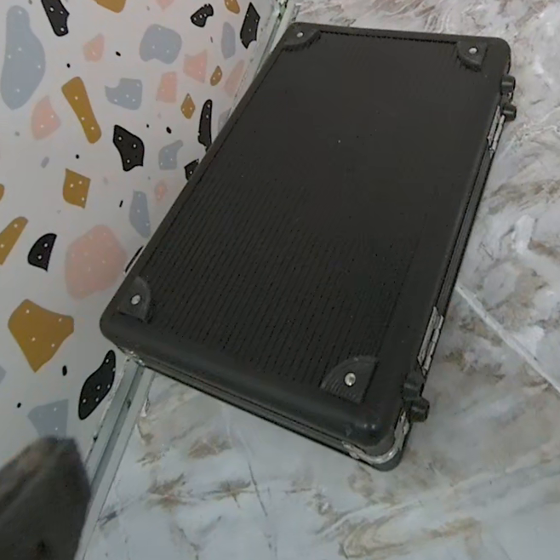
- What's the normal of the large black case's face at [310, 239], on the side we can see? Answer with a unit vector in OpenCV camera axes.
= x=-0.32, y=-0.48, z=-0.82
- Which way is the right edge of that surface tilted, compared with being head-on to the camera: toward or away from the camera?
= Toward
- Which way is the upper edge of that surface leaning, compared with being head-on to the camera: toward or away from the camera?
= Away
